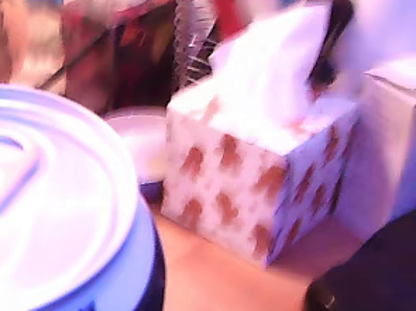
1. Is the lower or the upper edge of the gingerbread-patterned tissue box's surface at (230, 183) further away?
lower
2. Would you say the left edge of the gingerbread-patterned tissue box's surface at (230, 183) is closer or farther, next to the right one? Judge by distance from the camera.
farther
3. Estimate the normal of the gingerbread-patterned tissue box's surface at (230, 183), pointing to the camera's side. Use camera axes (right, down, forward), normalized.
[-0.61, 0.44, -0.66]
